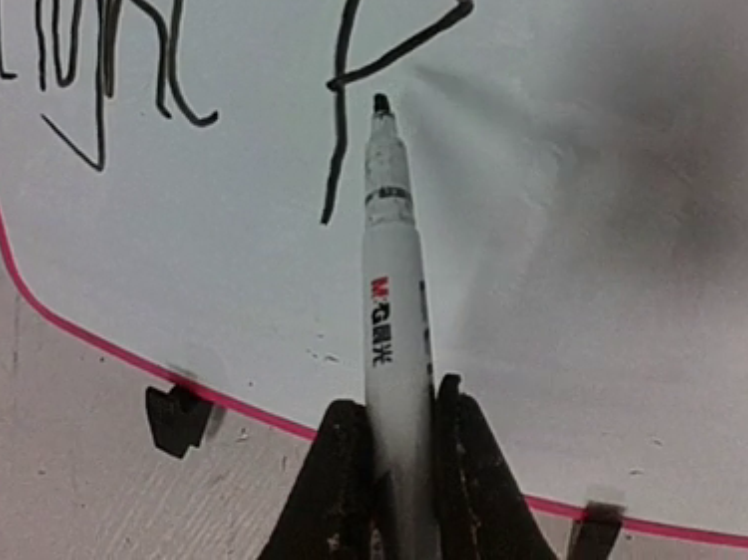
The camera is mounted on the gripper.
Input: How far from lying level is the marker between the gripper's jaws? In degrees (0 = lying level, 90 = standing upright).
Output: 18 degrees
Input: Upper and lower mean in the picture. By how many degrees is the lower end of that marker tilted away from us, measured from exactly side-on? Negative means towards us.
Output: -34
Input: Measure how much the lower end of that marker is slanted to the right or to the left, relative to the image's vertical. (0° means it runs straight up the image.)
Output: 3 degrees to the right
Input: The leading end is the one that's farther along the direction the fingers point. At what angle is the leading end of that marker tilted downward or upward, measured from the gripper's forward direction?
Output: 13 degrees upward
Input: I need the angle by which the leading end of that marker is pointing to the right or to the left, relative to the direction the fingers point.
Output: 2 degrees to the left
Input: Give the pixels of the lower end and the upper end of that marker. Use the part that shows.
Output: 409,559 and 386,94
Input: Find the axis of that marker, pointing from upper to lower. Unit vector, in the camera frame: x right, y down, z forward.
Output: [0.02, 0.83, -0.56]
